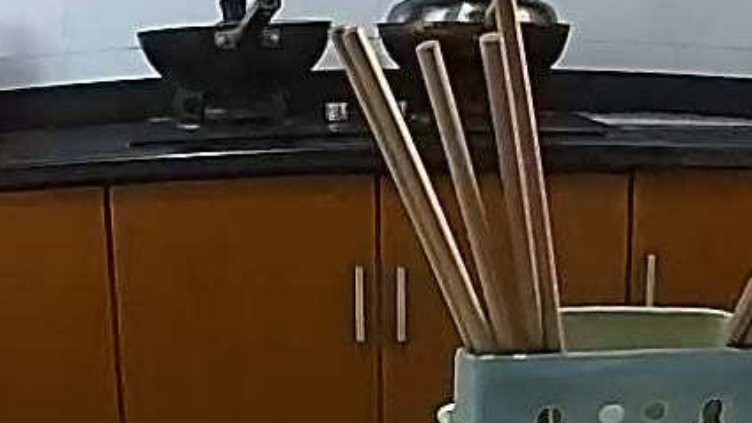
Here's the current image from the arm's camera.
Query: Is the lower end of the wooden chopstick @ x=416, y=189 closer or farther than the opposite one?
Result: Farther.
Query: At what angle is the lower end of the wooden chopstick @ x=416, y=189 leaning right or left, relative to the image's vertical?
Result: Right by 23°.
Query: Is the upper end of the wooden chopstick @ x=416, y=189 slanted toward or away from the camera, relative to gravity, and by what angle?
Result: Toward the camera by 7°.
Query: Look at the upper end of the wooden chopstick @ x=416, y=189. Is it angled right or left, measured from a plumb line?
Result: Left.
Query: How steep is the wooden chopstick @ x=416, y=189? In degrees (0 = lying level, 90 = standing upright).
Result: 67°.
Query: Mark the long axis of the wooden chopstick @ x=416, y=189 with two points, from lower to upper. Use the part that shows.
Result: x=483, y=355 and x=345, y=25
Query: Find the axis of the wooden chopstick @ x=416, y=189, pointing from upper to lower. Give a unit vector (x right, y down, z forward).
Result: (0.38, 0.90, 0.22)
